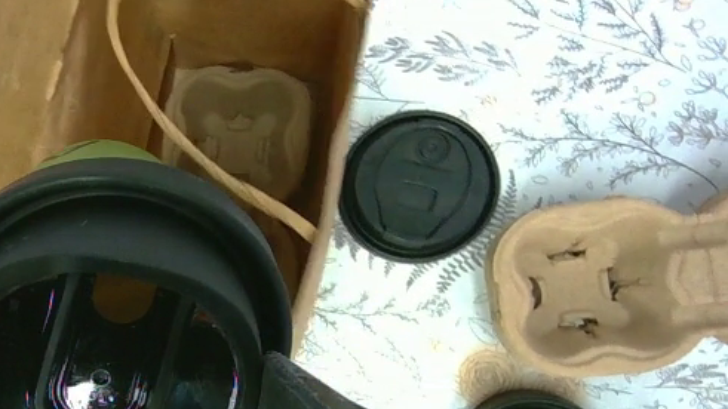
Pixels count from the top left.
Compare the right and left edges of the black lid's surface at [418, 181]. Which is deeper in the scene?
The right edge.

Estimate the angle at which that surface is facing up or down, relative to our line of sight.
7° up.

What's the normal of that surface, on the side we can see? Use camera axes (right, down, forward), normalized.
x=0.08, y=-0.09, z=-0.99

